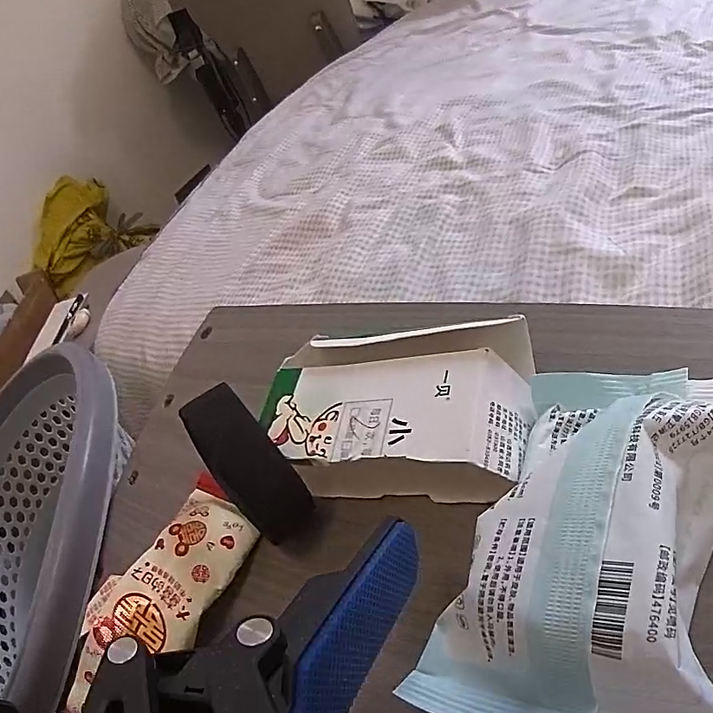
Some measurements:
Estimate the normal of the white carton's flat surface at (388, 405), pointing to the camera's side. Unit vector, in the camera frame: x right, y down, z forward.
(-0.46, -0.60, -0.66)

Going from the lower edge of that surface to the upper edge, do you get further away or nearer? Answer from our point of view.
Further away.

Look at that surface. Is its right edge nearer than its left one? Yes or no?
Yes.

